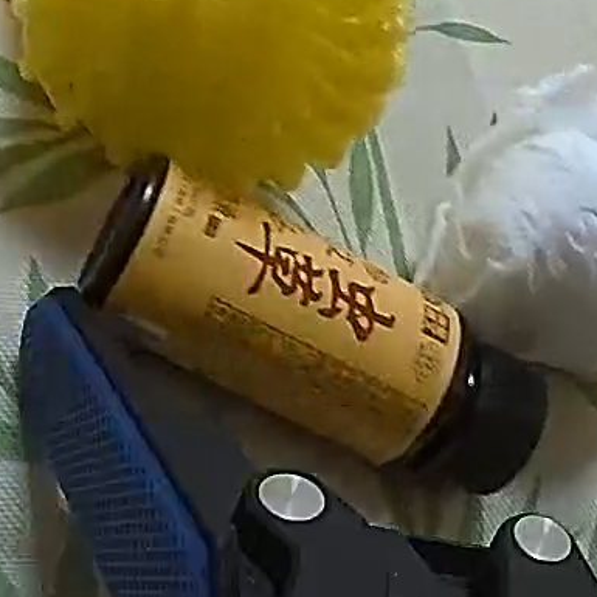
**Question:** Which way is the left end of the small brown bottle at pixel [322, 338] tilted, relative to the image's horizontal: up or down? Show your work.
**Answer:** Ends: left [107, 219]; right [530, 456]
Result: Up

